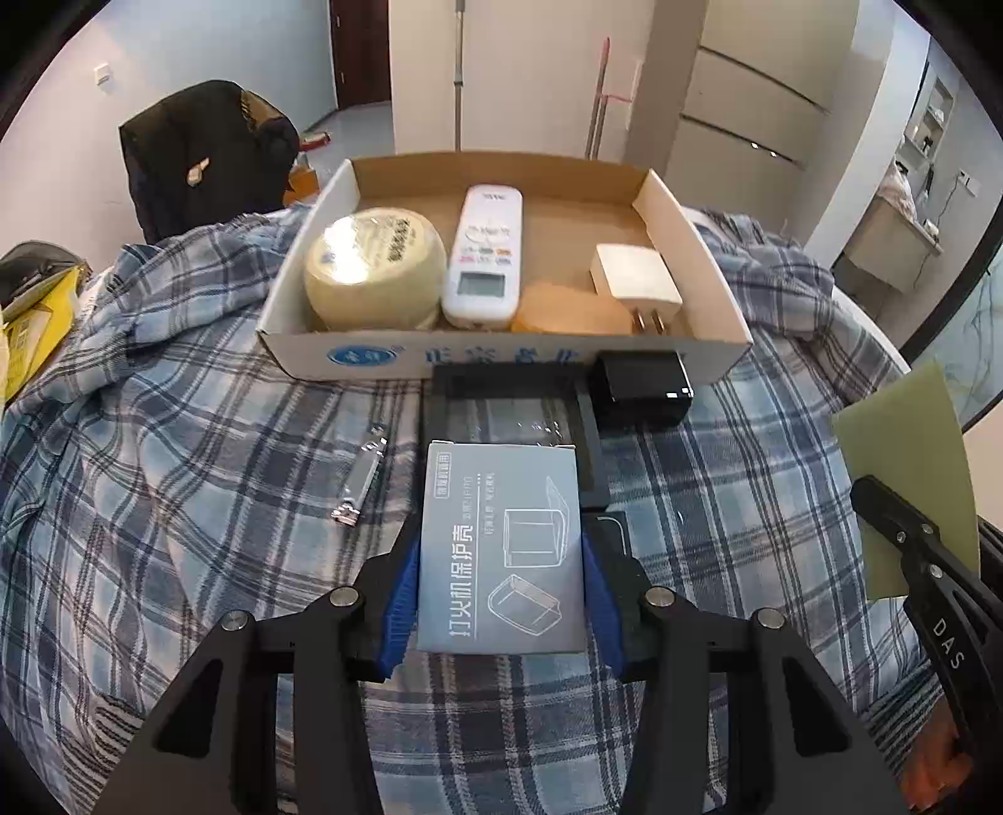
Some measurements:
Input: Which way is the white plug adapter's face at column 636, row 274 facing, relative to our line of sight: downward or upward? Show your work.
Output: Normal (right, down, forward): [0.04, -0.47, -0.88]
Result: Upward
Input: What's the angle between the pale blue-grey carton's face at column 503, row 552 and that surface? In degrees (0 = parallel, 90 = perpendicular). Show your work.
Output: Normal (right, down, forward): [0.05, -0.48, -0.87]
Other normal: [0.04, -0.47, -0.88]
Result: 1°
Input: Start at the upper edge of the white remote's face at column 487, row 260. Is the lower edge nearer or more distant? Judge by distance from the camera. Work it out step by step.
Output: Normal (right, down, forward): [0.06, -0.50, -0.86]
Result: Nearer
